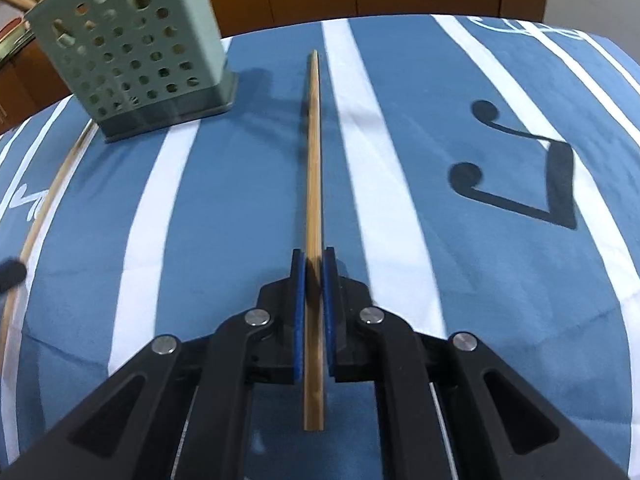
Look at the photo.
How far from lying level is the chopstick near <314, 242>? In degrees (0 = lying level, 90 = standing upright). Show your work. Ends: upper <314, 50>; lower <314, 430>
Axis, lower to upper (right, down, forward): [-0.01, -0.88, 0.48]
Up: [-0.11, -0.47, -0.88]
Result: 1 degree
